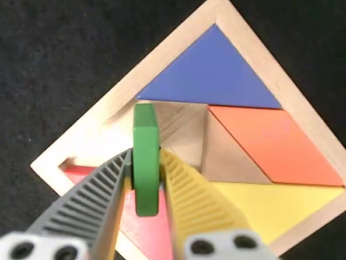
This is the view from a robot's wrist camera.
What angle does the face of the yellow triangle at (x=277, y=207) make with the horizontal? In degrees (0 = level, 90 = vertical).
1 degree
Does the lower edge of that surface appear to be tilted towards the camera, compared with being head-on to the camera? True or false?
false
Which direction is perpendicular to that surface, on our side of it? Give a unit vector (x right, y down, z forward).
[0.04, 0.30, -0.95]
